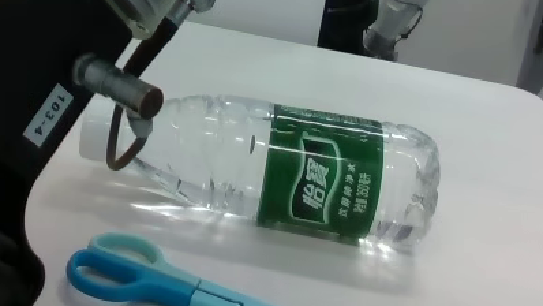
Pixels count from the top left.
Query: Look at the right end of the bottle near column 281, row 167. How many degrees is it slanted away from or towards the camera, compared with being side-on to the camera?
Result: 1 degree away from the camera
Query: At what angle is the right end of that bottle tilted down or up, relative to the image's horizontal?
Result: 13 degrees down
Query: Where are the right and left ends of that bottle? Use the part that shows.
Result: column 436, row 203 and column 137, row 135
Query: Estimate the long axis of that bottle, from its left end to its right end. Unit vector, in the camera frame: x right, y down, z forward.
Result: x=0.98, y=0.21, z=0.00
